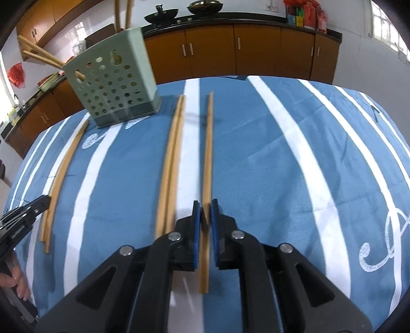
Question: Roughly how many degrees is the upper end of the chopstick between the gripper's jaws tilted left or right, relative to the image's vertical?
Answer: 2° right

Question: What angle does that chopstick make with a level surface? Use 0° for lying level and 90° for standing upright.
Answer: 1°

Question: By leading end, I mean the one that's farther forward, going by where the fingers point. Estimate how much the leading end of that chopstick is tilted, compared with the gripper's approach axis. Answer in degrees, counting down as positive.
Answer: -38

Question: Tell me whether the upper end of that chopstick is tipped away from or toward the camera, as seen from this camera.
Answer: Away from the camera

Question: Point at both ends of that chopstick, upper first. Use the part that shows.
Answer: (210, 91) and (202, 293)

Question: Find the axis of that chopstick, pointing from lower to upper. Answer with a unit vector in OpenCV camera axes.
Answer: [0.04, -0.79, 0.61]

